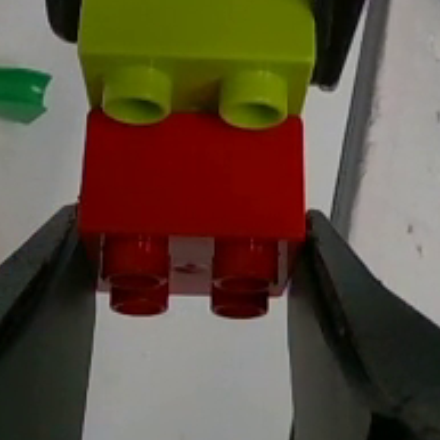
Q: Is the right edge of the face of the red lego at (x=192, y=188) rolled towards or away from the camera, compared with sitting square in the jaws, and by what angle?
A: away from the camera by 4 degrees
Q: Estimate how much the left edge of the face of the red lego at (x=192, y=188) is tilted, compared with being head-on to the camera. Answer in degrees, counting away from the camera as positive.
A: -1
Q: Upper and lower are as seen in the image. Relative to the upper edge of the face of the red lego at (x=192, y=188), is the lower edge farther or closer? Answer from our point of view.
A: closer
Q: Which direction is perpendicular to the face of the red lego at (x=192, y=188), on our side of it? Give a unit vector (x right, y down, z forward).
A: [0.05, -0.25, -0.97]
